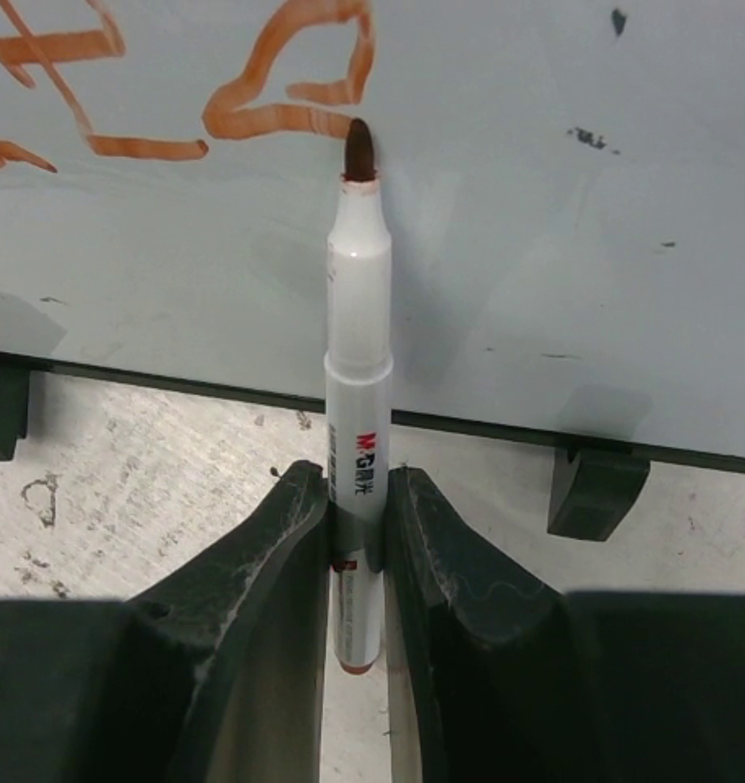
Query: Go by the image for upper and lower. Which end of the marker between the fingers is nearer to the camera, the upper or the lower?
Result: Upper
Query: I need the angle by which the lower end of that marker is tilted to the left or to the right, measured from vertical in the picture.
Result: 0 deg
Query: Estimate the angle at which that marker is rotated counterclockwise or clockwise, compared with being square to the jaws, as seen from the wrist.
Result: CW by 1 deg
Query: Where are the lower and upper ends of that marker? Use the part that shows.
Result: (356, 672) and (359, 119)
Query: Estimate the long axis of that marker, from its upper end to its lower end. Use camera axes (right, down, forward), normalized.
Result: [-0.02, 0.77, 0.64]
